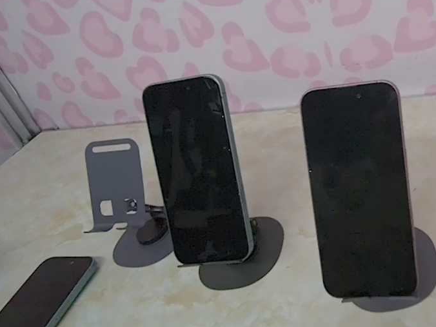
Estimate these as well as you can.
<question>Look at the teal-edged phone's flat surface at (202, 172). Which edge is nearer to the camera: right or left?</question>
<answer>The right edge</answer>
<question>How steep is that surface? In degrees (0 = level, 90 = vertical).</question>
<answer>65°</answer>
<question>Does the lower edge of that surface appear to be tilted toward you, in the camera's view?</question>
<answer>No</answer>
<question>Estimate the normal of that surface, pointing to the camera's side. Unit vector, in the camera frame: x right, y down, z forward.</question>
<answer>(-0.45, 0.23, -0.86)</answer>
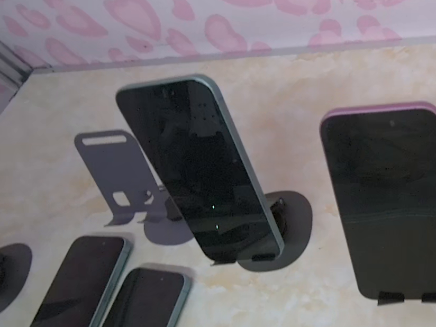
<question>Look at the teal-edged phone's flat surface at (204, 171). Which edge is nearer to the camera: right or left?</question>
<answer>The right edge</answer>
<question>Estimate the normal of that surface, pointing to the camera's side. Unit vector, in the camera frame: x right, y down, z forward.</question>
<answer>(-0.44, 0.53, -0.73)</answer>
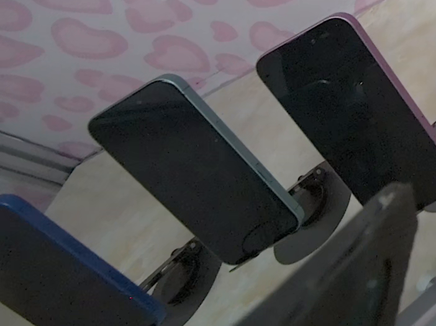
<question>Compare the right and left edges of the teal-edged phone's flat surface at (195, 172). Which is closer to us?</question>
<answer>The right edge</answer>
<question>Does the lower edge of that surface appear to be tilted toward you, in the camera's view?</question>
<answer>No</answer>
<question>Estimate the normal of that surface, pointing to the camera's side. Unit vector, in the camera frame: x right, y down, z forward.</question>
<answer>(-0.48, 0.54, -0.69)</answer>
